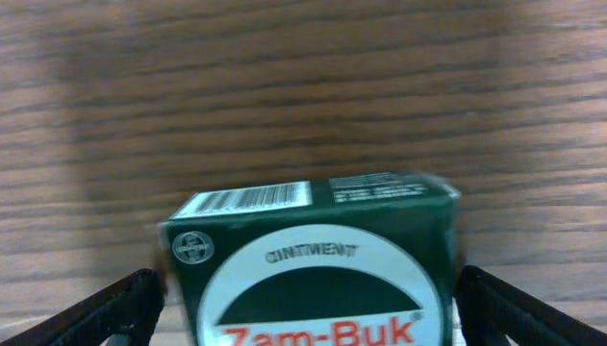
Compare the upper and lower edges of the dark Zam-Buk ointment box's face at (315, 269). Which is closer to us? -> Upper
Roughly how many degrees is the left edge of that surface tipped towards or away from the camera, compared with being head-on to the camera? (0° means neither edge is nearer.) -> 2 degrees towards
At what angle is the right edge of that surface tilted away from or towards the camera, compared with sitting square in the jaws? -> 1 degree towards
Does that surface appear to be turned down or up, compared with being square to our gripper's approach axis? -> Up
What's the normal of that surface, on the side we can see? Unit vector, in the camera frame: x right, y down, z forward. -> x=-0.01, y=0.14, z=-0.99
